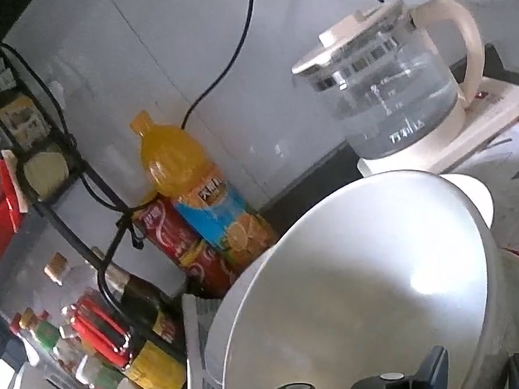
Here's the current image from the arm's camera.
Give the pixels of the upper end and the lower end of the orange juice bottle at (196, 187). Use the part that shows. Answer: (140, 112) and (257, 260)
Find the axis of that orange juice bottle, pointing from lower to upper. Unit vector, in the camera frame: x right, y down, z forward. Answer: (-0.63, -0.75, -0.18)
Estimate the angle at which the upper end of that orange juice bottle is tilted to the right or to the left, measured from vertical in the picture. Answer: 39 deg to the left.
